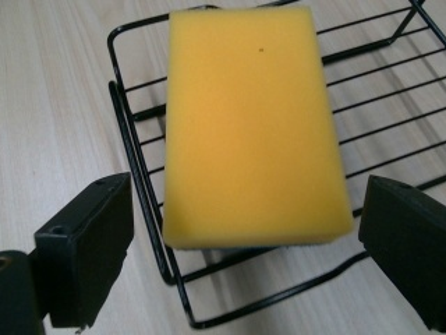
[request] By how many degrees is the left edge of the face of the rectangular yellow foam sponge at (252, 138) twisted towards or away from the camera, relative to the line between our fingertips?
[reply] away from the camera by 1 deg
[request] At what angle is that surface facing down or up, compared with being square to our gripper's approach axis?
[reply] up by 38 deg
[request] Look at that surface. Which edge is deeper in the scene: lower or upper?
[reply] the upper edge
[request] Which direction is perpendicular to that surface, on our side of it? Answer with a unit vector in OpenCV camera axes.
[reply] [0.01, -0.36, -0.93]
